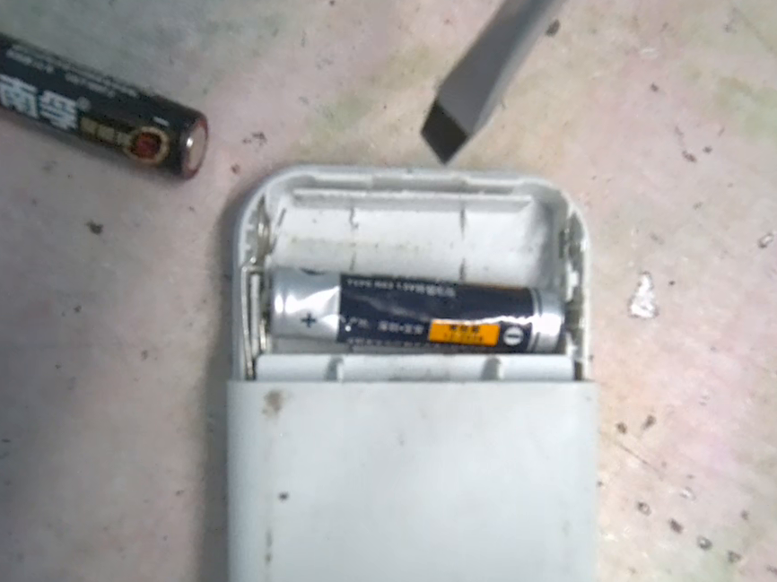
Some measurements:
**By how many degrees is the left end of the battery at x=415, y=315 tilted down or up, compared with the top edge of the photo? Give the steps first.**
Ends: left x=267, y=305; right x=564, y=326
Result: 4° up

